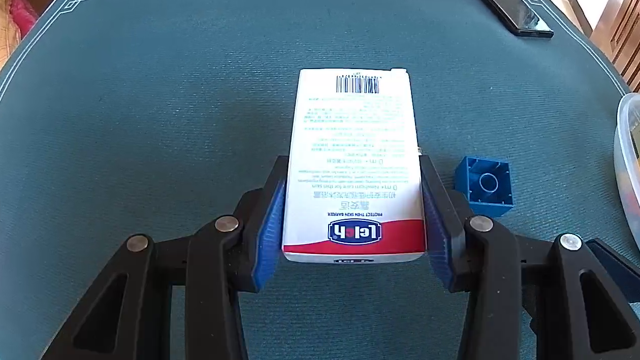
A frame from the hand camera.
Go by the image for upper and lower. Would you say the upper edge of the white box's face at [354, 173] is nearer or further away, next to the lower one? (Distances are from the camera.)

further away

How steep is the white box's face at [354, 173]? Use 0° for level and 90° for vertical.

10°

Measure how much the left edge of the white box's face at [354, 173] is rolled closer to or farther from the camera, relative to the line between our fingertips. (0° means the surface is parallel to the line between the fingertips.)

1° closer

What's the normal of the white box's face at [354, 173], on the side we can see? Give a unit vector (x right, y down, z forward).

[-0.05, -0.31, -0.95]

